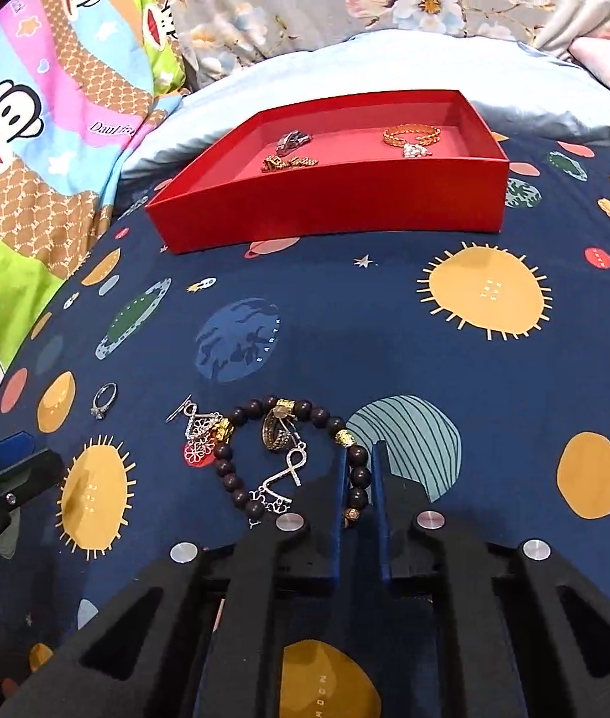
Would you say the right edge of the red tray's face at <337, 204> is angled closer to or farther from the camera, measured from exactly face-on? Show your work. Normal (right, down, forward): x=-0.20, y=0.84, z=-0.51
Result: closer
